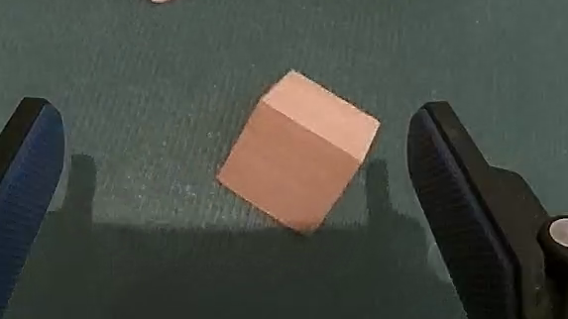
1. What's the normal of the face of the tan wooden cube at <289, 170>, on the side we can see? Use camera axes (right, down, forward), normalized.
(-0.23, 0.41, -0.88)
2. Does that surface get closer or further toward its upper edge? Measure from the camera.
Closer
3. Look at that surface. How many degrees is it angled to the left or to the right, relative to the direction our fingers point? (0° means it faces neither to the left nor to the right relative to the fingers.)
Left by 19°
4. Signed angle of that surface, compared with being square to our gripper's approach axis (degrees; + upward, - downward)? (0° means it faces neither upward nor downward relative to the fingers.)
10
